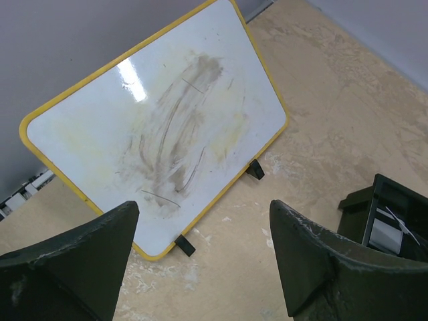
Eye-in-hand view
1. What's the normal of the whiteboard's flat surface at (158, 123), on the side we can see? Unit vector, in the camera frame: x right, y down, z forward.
[0.54, 0.10, -0.84]
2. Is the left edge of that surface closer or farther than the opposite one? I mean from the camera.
Closer
